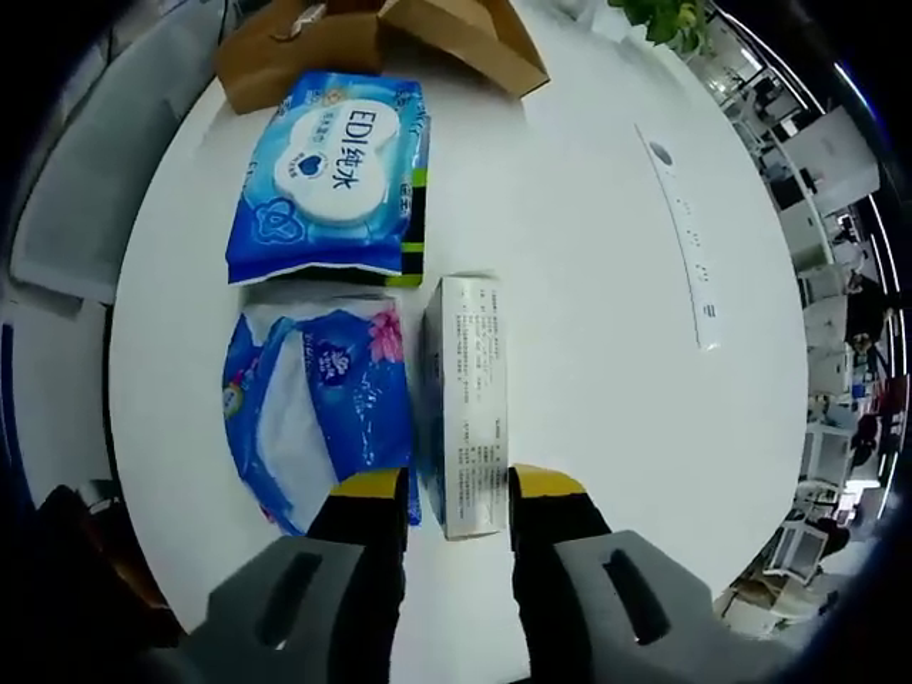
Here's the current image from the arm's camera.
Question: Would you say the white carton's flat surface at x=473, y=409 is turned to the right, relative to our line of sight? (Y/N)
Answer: Y

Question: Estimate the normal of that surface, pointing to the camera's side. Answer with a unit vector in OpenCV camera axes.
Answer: [0.21, -0.12, -0.97]

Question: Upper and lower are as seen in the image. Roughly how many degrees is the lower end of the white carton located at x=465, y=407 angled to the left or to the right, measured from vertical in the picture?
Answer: 1° right.

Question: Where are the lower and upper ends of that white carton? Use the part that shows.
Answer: x=467, y=537 and x=462, y=275

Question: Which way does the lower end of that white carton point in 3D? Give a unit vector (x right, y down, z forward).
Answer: [0.02, 0.99, -0.13]

